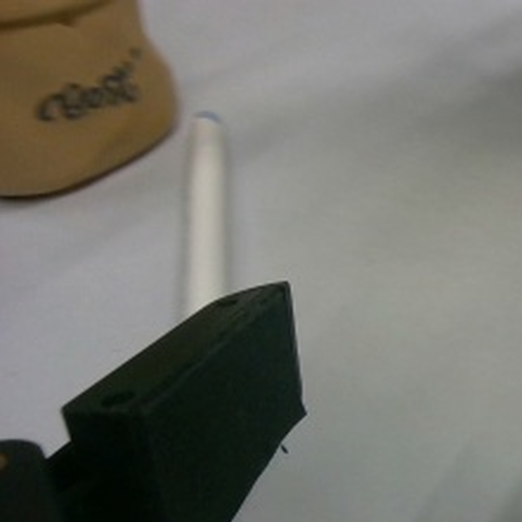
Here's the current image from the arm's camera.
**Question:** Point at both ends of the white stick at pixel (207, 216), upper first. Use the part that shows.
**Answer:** (209, 113) and (206, 315)

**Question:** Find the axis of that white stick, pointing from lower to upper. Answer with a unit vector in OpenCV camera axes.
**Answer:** (-0.04, -0.75, 0.66)

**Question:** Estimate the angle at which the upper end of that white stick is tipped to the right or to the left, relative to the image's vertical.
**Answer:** To the right by 1°.

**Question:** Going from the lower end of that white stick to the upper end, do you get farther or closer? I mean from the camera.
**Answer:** Farther.

